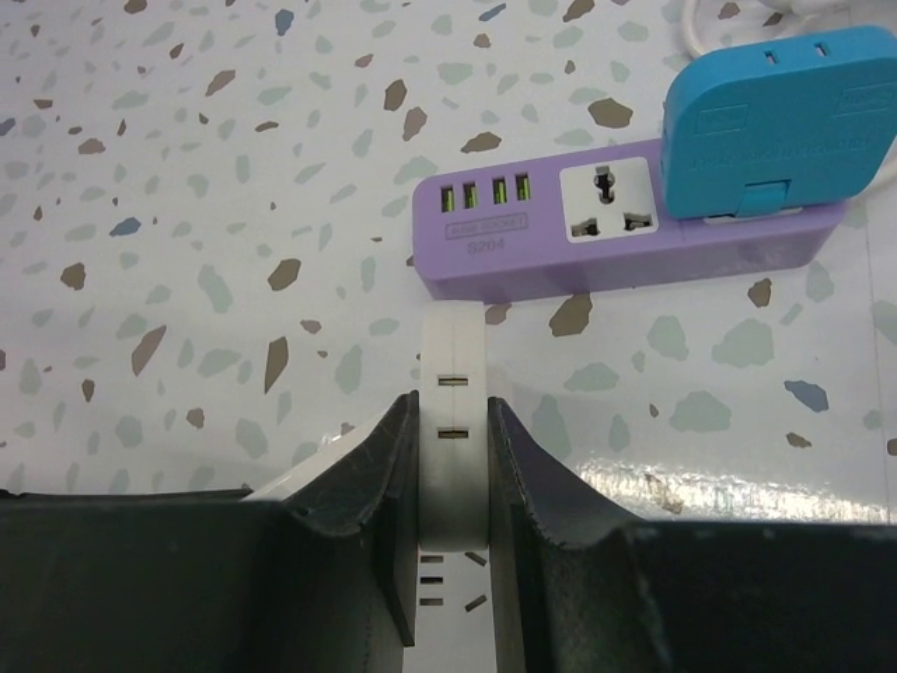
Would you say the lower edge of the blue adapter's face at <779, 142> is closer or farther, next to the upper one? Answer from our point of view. farther
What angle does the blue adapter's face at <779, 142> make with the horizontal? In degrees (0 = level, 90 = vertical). 77 deg
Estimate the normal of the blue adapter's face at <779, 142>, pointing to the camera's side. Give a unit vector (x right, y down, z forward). x=-0.07, y=0.85, z=-0.53
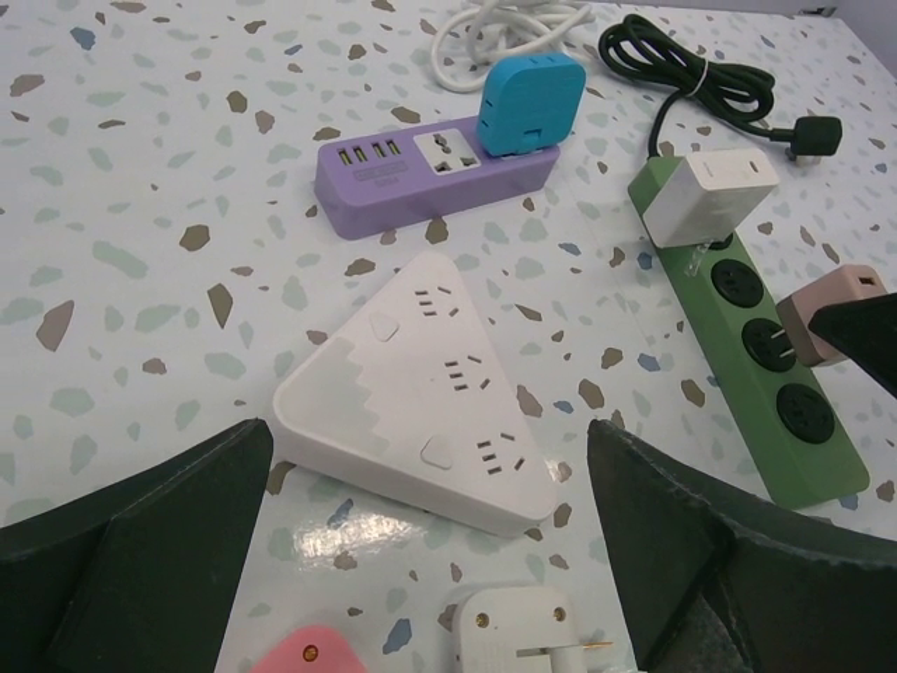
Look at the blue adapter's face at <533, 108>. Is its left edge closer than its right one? yes
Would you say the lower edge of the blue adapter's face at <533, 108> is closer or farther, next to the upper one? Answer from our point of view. farther
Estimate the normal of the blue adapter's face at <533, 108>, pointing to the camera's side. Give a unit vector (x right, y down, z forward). x=0.46, y=0.72, z=-0.52
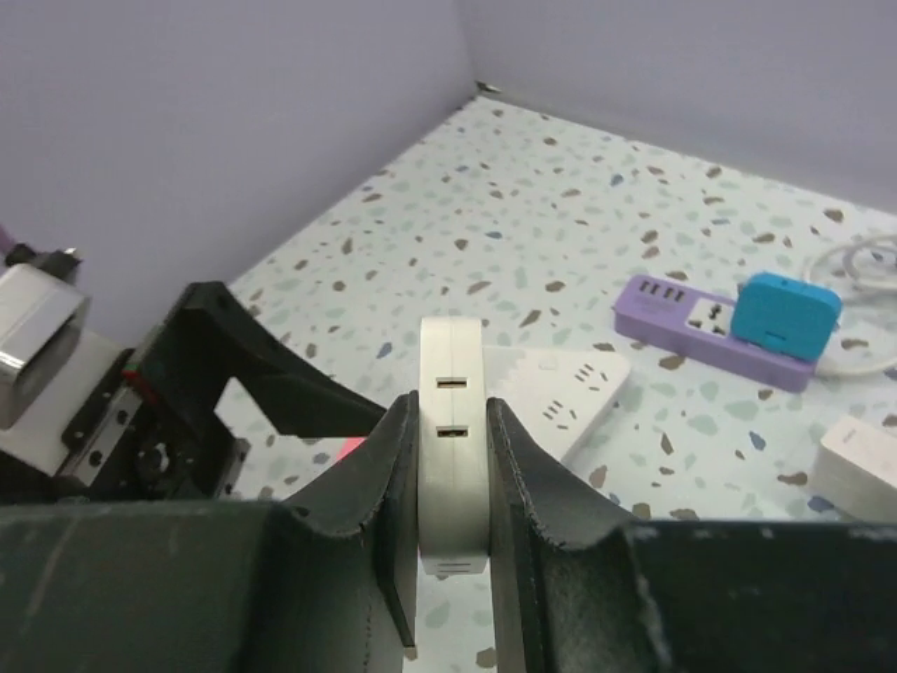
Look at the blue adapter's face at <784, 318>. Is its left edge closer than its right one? no
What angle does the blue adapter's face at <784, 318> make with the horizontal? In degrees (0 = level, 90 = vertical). 78 deg
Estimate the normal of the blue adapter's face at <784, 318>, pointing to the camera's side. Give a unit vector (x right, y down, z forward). x=-0.65, y=0.56, z=-0.52
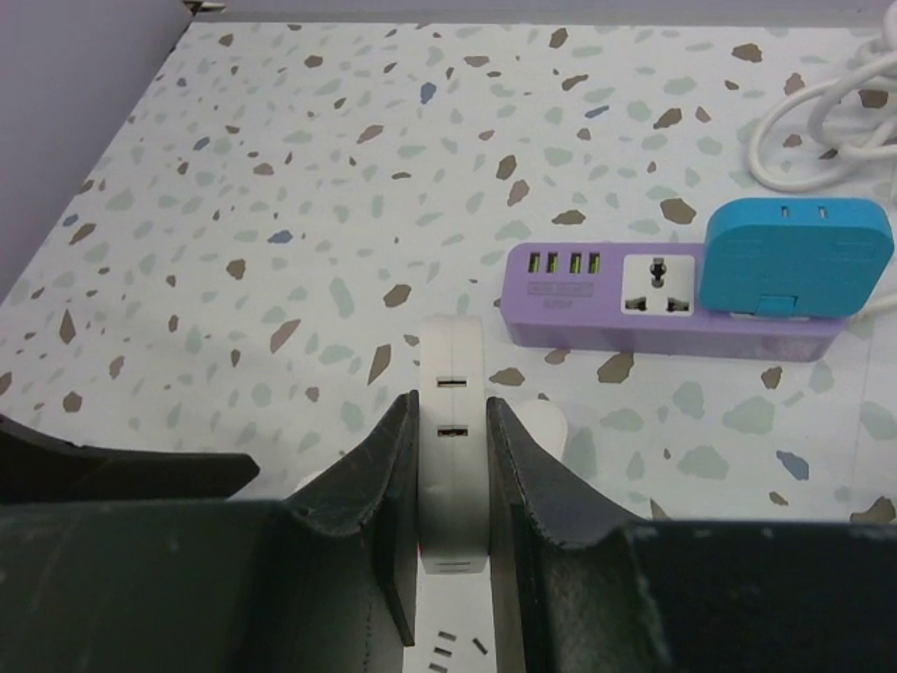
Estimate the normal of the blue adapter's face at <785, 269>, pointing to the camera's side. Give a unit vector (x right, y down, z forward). x=-0.27, y=0.80, z=-0.54
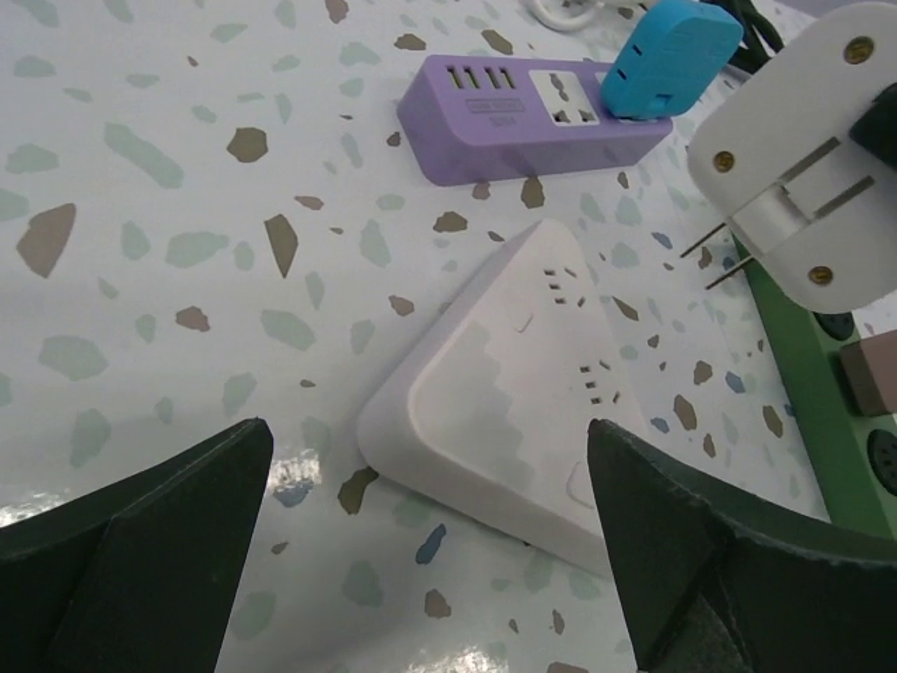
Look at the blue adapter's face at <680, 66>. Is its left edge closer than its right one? yes
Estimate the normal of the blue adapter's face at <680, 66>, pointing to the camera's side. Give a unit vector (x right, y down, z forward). x=0.43, y=0.82, z=-0.38
